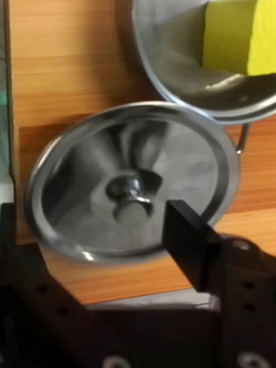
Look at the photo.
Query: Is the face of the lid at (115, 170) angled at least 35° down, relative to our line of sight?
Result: no
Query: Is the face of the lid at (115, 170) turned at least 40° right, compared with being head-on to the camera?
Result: no
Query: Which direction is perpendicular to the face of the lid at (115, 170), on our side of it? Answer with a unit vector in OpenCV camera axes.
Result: [0.35, 0.40, -0.85]
